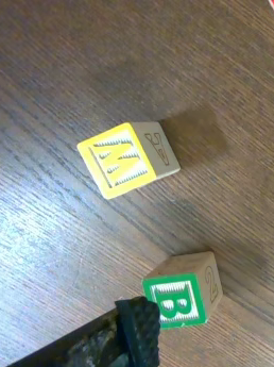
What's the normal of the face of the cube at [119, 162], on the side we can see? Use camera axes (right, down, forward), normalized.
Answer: x=-0.49, y=0.19, z=-0.85
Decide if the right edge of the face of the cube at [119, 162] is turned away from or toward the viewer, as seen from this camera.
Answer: Toward the viewer.
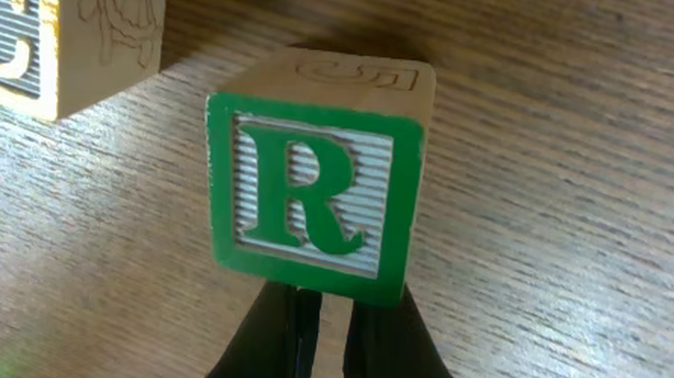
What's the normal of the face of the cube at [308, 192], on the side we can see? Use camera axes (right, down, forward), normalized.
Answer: x=-0.21, y=0.41, z=-0.88
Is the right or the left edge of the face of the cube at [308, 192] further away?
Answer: The left edge.
